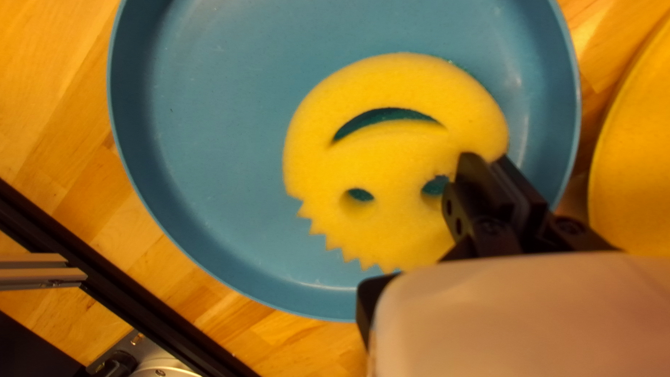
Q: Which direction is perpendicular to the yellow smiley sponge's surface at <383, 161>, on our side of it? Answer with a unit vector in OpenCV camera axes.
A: x=-0.16, y=0.51, z=-0.85
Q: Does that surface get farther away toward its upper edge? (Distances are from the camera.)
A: nope
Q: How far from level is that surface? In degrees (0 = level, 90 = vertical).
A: 2 degrees
